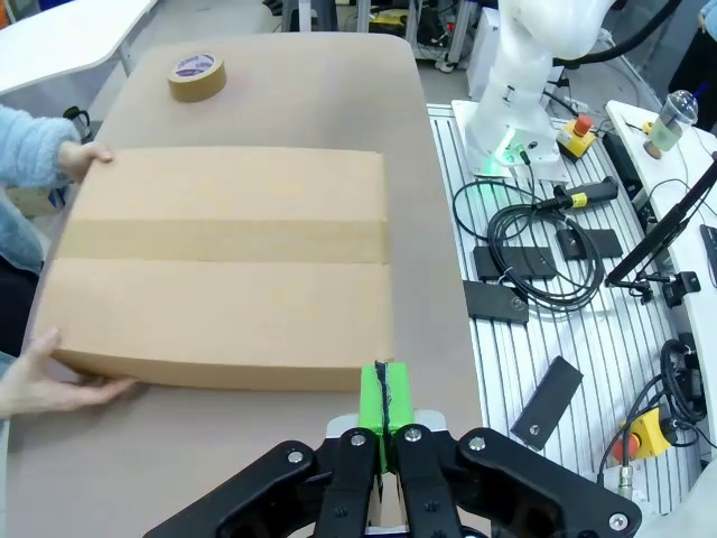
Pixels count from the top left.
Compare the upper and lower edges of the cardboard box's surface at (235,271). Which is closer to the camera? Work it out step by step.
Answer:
Normal (right, down, forward): (0.08, -0.46, -0.88)
Result: Lower.
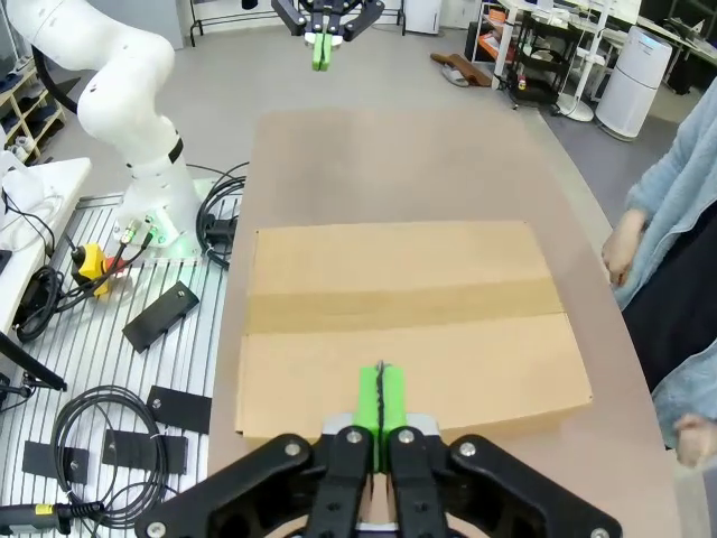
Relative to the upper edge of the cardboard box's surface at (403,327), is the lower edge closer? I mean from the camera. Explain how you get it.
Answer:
Normal (right, down, forward): (0.03, -0.61, -0.79)
Result: Yes.
